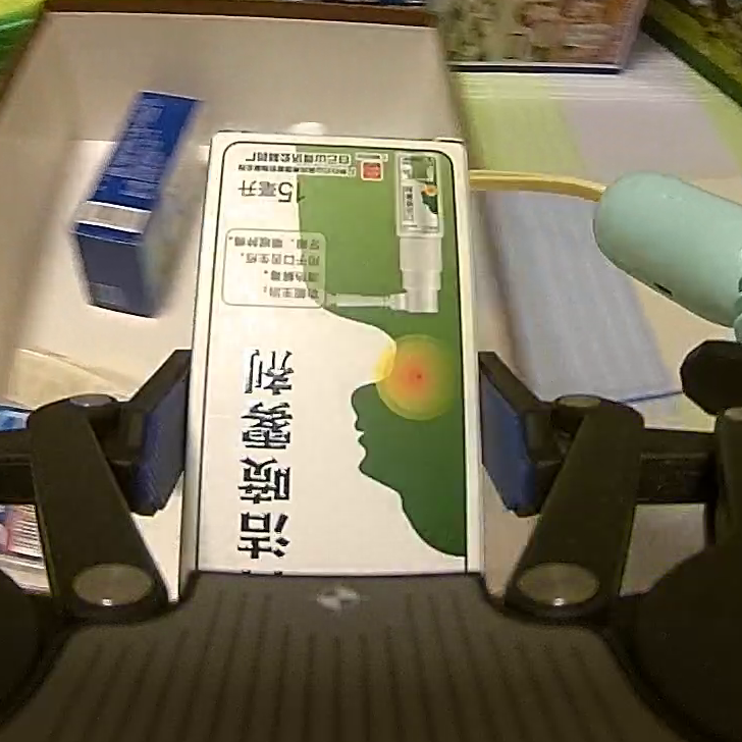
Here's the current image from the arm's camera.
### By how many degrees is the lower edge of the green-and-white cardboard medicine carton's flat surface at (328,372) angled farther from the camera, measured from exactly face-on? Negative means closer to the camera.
-12

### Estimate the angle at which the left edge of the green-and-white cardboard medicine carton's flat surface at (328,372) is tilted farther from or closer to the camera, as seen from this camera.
4° closer

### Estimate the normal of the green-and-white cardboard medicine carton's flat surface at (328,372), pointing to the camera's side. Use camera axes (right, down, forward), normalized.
[0.11, -0.21, -0.97]

